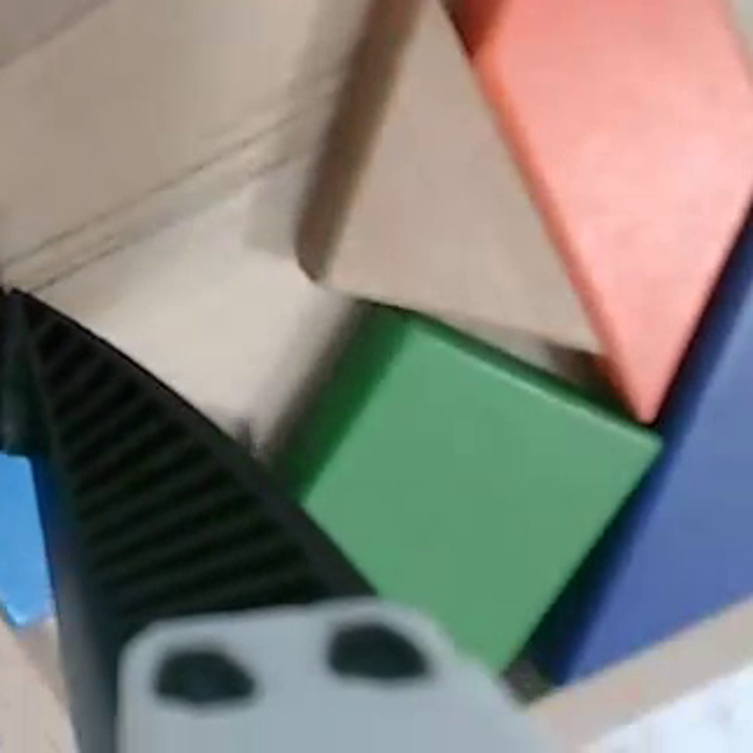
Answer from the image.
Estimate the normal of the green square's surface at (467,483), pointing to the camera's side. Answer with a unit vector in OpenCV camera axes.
x=0.31, y=0.38, z=-0.87
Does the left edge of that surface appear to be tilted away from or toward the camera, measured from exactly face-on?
Toward the camera.
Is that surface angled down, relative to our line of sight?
Yes.
